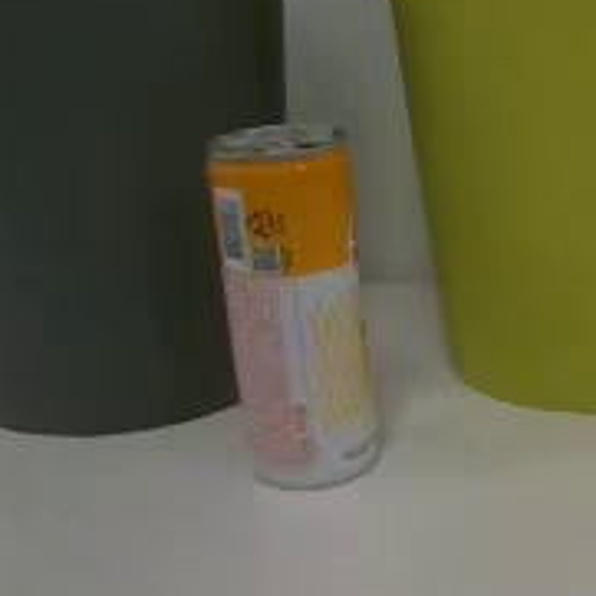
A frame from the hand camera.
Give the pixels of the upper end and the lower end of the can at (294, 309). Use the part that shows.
(267, 126) and (320, 487)
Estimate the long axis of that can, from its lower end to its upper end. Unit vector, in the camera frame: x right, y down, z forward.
x=-0.13, y=-0.94, z=-0.31
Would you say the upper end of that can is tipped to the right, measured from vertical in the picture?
nope
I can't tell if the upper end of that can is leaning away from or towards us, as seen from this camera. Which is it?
towards
